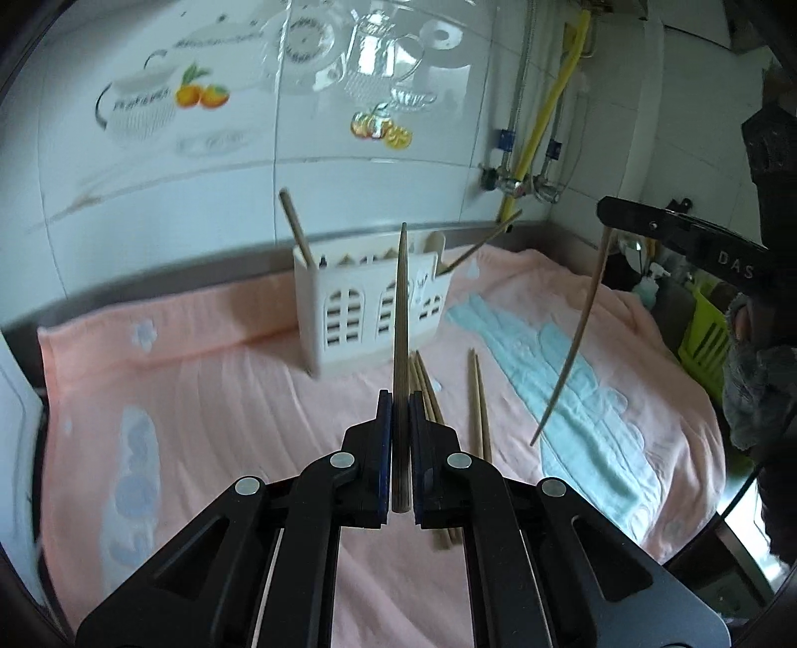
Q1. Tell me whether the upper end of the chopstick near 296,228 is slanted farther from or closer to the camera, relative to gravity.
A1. closer

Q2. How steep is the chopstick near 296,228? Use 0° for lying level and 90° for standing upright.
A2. 64 deg

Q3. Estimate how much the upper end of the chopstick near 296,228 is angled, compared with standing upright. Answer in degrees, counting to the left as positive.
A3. 17

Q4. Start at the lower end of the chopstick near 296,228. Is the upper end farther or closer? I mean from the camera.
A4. closer

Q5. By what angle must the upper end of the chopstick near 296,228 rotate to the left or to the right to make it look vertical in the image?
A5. turn it 21 deg right

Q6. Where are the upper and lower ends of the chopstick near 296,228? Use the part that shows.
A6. 281,188 and 313,268

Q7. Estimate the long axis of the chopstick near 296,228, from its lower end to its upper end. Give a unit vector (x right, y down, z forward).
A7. (-0.04, -0.48, -0.88)

